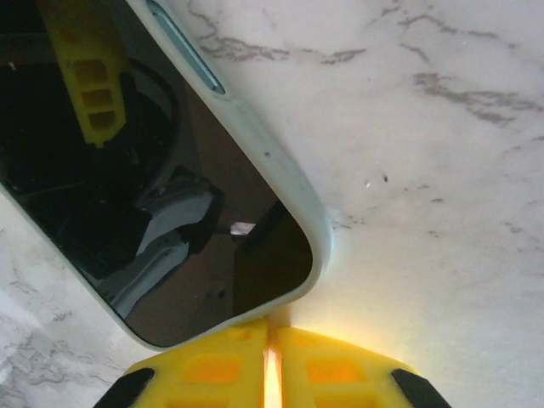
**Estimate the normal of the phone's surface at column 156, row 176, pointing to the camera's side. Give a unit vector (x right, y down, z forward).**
[-0.36, 0.35, -0.86]

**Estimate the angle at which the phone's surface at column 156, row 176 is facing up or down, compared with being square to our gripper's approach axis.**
2 degrees up

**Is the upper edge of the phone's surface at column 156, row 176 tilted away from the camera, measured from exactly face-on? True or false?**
False

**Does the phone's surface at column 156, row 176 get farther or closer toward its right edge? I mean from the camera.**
Closer

